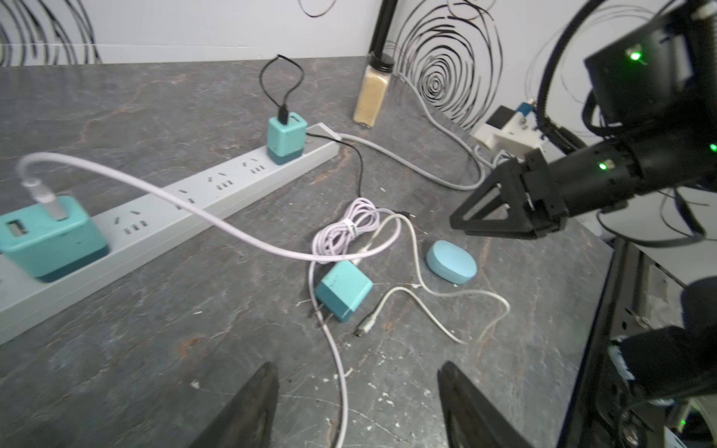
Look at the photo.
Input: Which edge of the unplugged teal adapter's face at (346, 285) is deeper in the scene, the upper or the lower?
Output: The upper edge
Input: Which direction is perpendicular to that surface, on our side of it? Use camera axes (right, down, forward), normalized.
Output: x=0.13, y=-0.49, z=-0.86
